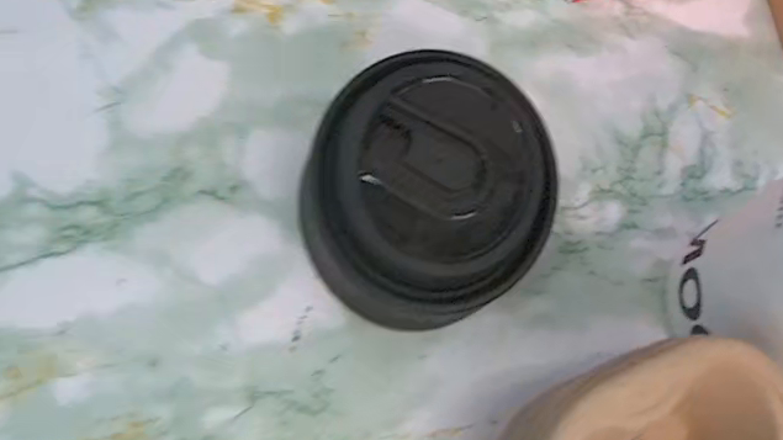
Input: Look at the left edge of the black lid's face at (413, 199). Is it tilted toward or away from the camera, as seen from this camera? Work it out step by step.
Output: Normal (right, down, forward): (0.16, -0.19, -0.97)
Result: Toward the camera.
